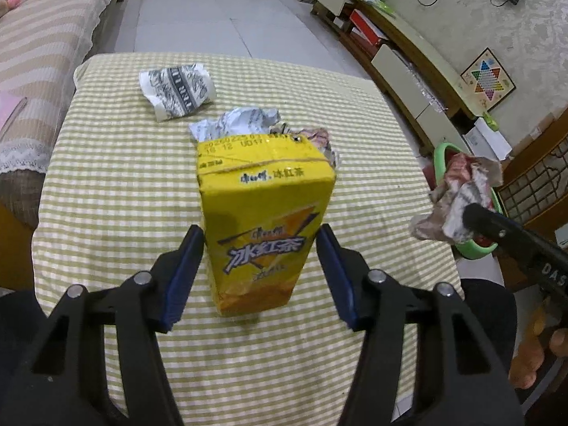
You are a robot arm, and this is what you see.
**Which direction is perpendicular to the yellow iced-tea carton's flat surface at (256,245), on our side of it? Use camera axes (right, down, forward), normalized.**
(0.28, 0.72, -0.64)

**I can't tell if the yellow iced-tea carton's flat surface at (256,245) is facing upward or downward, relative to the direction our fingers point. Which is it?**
down

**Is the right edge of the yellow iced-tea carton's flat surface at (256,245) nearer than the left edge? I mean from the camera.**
nope

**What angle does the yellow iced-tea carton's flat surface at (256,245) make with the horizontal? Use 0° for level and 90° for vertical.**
67°

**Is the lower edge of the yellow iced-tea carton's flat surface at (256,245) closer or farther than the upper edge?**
farther

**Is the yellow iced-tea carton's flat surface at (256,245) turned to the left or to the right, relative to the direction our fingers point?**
right

